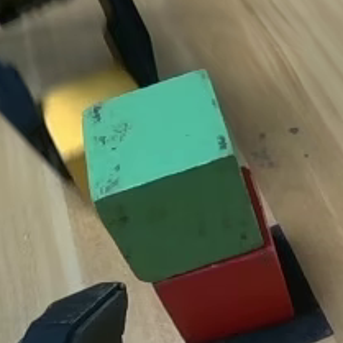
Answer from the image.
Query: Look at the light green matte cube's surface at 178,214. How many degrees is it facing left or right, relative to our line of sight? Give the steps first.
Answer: Normal (right, down, forward): x=0.15, y=0.61, z=-0.78
Result: 12 degrees right.
